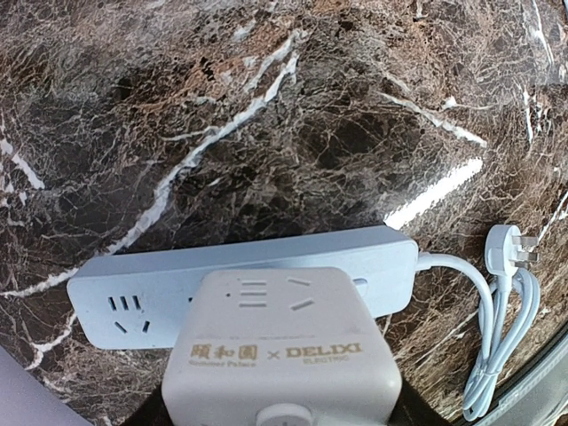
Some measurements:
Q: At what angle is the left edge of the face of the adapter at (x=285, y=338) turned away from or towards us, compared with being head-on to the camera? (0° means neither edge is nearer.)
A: 2 degrees towards us
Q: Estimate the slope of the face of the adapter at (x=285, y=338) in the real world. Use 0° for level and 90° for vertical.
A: 87 degrees
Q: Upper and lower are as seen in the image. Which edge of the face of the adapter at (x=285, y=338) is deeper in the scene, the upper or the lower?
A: the upper edge
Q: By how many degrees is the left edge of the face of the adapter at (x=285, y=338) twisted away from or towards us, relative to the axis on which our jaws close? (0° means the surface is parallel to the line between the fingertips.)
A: 2 degrees towards us
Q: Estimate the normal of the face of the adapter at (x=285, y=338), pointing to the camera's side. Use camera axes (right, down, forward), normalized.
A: [0.01, -0.96, -0.27]
